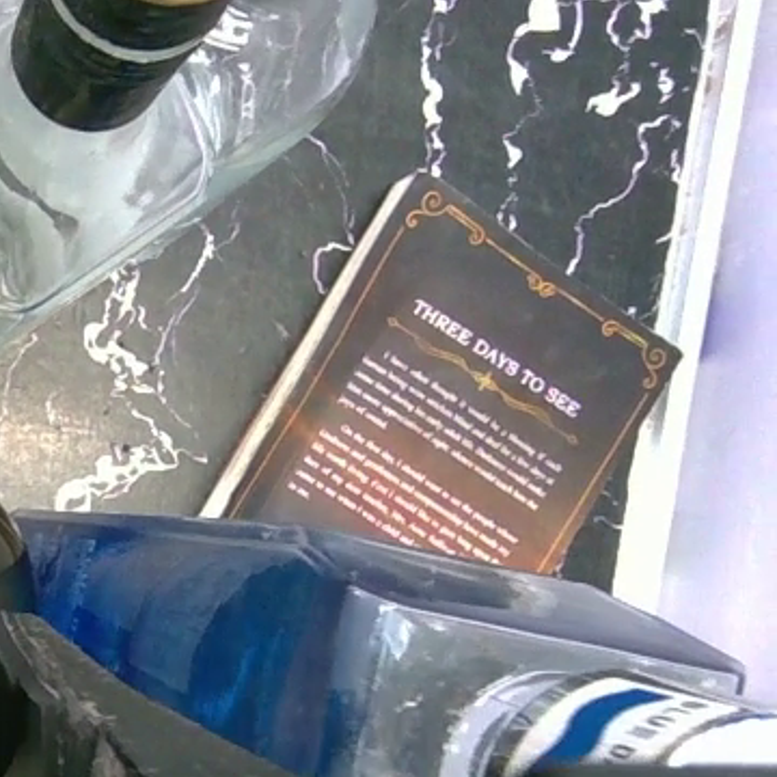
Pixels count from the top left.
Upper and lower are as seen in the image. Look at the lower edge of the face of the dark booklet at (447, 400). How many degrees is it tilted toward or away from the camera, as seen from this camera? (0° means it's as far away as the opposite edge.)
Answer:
Toward the camera by 5 deg
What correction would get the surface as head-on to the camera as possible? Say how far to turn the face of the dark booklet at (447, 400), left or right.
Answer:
Turn it left by 35 deg
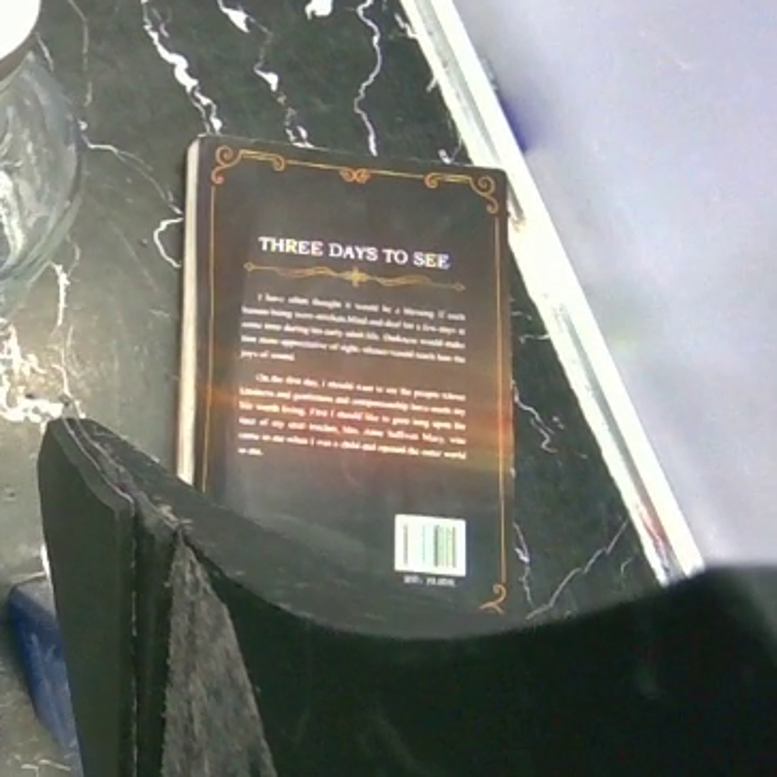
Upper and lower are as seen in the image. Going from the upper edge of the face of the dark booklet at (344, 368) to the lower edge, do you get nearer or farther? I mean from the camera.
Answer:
Nearer
